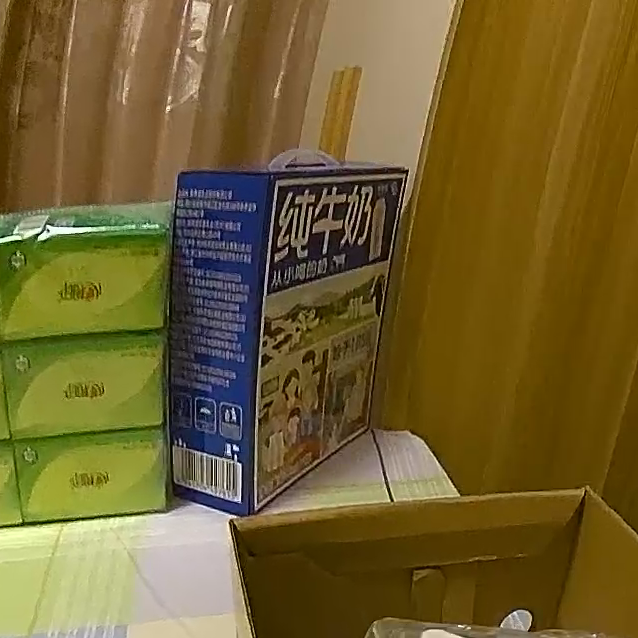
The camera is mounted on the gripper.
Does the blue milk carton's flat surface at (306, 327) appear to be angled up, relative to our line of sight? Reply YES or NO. NO
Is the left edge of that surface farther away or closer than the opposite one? Closer.
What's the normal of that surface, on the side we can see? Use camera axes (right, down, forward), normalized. (0.85, 0.19, -0.48)
